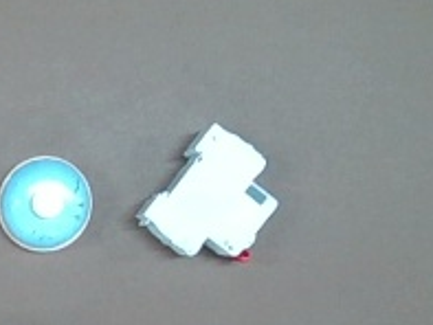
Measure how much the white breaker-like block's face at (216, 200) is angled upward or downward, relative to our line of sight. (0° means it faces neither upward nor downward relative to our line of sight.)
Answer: 2 degrees up.
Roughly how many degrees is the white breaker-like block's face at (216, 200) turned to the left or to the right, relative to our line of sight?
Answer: 14 degrees right.
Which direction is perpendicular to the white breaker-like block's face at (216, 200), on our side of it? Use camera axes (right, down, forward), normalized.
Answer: [0.24, -0.08, -0.97]
